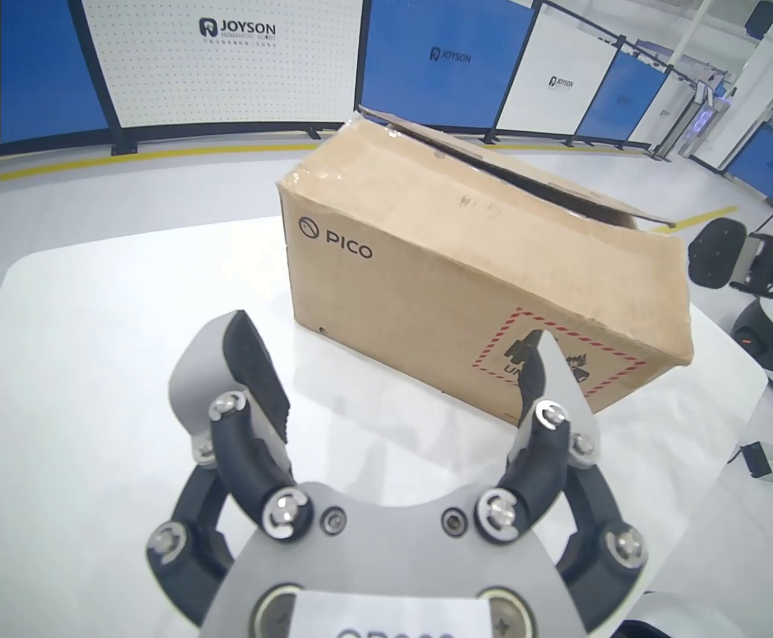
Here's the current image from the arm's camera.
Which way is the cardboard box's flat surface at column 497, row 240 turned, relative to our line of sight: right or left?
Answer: Right
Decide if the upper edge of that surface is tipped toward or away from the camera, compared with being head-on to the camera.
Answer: Away
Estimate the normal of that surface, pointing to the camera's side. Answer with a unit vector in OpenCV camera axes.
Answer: [0.11, -0.52, -0.85]
